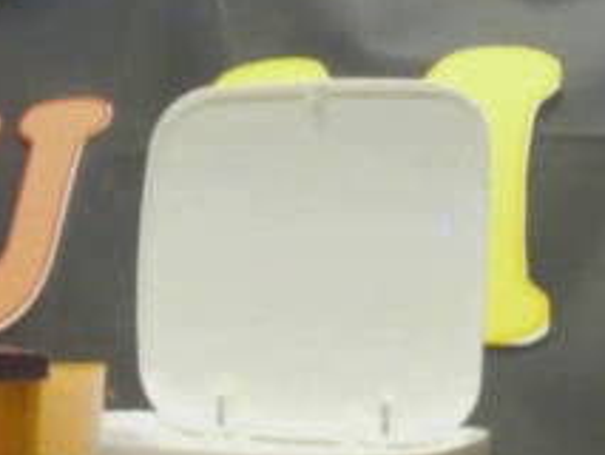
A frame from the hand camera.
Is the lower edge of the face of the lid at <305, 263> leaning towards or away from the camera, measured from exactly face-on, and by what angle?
towards by 3°
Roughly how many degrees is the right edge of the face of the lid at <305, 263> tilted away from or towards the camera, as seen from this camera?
towards by 19°
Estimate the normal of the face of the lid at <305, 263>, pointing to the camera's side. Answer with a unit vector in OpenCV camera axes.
x=-0.33, y=-0.09, z=-0.94
